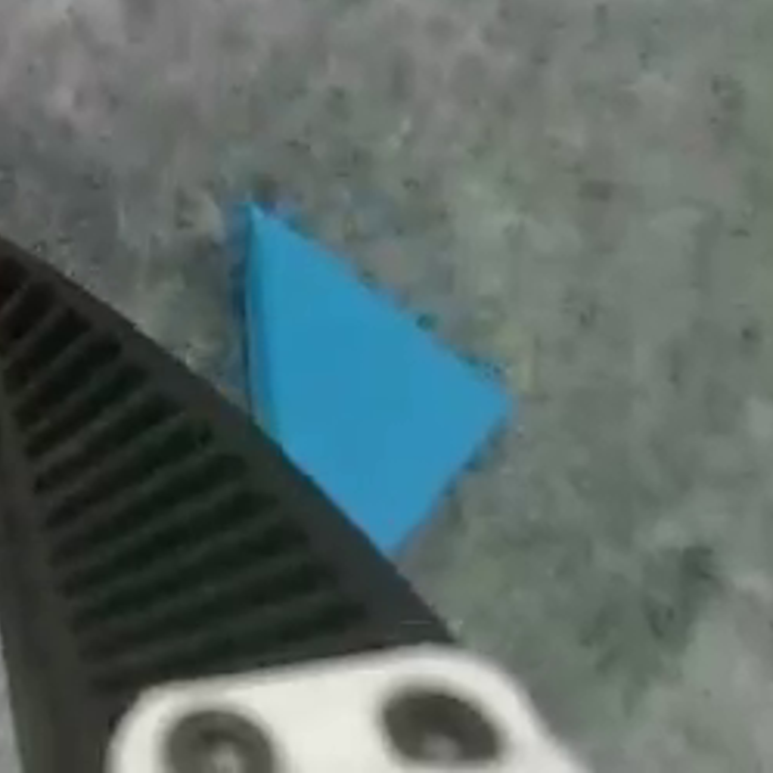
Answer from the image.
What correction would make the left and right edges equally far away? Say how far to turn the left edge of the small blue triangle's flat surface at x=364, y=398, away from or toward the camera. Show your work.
Normal (right, down, forward): (0.36, 0.38, -0.85)
Result: turn it away from the camera by 22°

